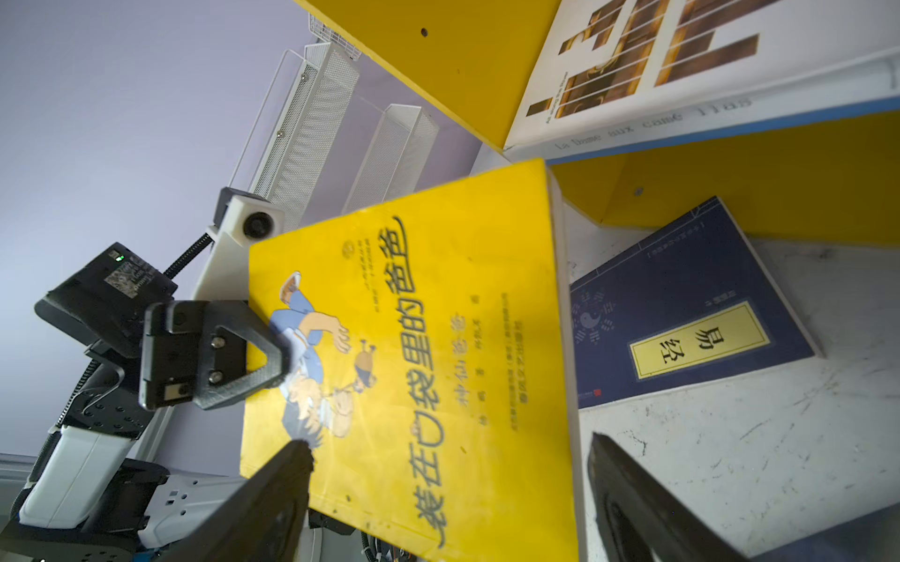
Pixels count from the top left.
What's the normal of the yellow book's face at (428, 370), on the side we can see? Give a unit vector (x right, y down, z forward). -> [-0.54, -0.03, -0.84]
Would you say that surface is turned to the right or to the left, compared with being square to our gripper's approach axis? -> Left
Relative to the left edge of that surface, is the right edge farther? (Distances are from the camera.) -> Nope
